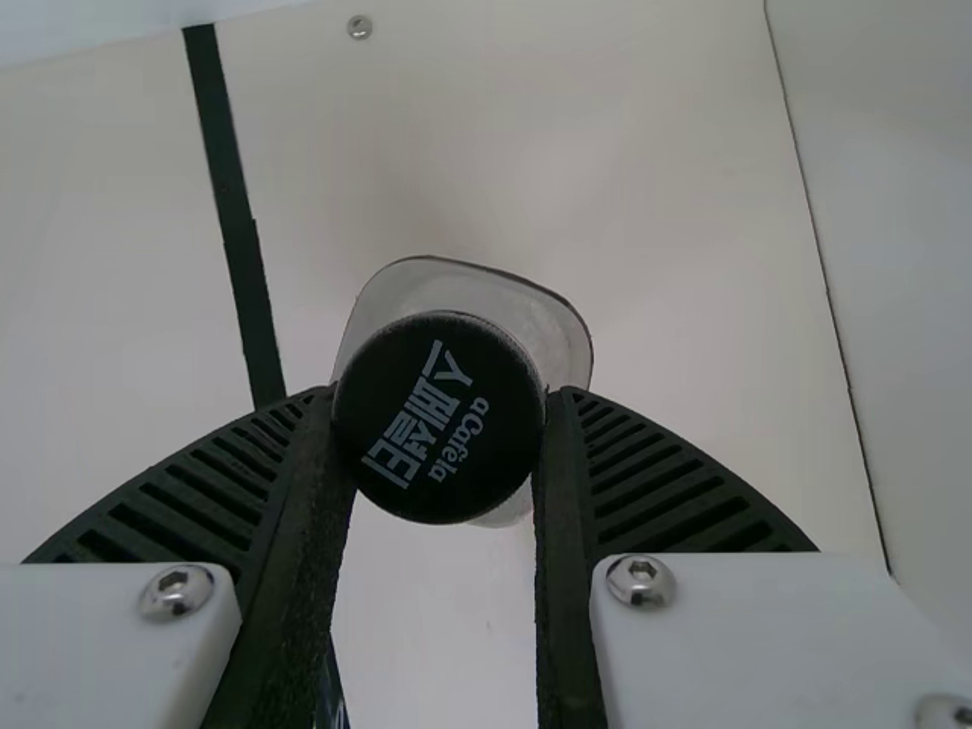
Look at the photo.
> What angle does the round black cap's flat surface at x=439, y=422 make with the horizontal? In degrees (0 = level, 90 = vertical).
11°
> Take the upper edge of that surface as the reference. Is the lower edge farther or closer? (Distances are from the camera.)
farther
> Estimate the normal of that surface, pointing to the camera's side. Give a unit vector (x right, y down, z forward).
x=-0.06, y=0.15, z=-0.99
